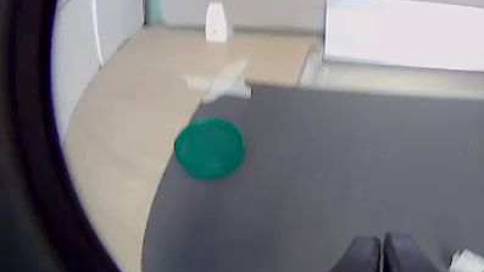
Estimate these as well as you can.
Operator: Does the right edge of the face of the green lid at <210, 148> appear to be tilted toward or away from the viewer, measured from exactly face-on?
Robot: Toward
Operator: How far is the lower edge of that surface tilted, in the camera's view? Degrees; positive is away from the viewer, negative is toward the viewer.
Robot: -46
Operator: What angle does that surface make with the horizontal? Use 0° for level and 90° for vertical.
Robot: 1 deg
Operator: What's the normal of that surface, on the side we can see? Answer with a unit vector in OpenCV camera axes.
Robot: (-0.18, -0.72, -0.67)
